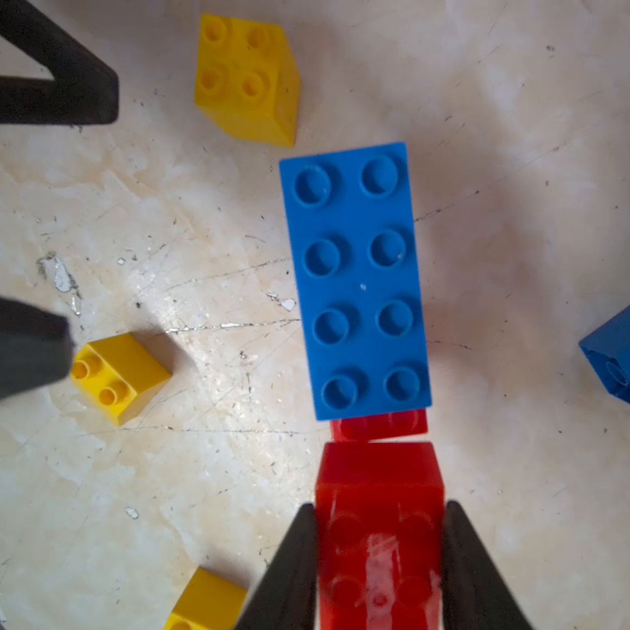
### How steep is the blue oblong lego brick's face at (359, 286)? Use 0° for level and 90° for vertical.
1 degree.

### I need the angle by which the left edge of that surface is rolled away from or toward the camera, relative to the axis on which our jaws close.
1 degree toward the camera.

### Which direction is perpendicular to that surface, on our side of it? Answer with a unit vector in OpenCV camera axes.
x=-0.14, y=0.12, z=-0.98

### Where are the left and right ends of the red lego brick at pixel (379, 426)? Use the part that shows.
(330, 432) and (427, 421)

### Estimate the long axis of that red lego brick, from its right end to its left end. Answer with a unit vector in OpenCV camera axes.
x=-0.98, y=0.11, z=0.16

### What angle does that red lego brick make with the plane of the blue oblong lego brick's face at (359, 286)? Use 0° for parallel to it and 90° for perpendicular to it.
1 degree.

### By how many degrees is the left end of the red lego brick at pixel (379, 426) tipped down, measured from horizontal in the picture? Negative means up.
6

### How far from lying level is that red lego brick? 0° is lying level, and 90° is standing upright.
0 degrees.

